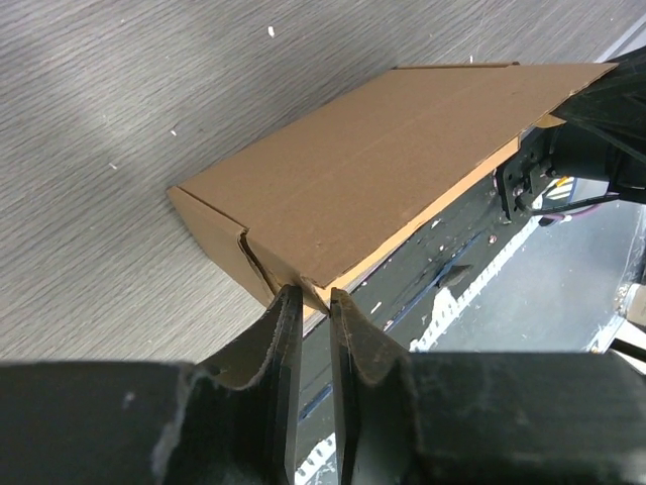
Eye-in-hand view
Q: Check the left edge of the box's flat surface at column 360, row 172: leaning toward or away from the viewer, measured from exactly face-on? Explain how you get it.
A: Normal (right, down, forward): (-0.26, -0.78, -0.57)
Result: away
